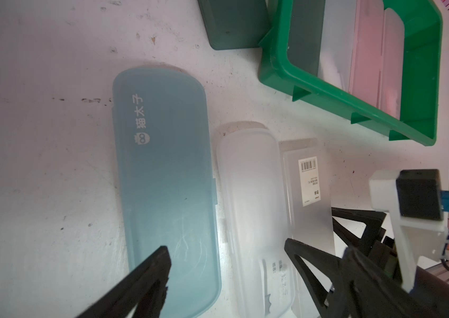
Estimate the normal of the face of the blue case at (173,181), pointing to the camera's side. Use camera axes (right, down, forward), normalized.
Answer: x=0.33, y=0.04, z=-0.94
